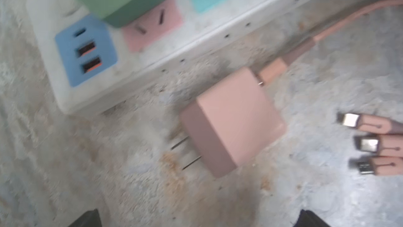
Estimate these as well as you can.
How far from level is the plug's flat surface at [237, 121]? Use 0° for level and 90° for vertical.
8°
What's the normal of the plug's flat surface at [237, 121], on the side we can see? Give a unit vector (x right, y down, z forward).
(-0.07, -0.05, -1.00)
